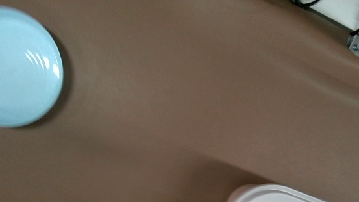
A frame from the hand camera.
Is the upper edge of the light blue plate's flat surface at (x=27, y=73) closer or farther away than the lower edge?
Farther away

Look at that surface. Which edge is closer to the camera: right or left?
The right edge

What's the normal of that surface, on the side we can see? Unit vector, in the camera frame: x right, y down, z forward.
x=-0.09, y=-0.14, z=-0.99

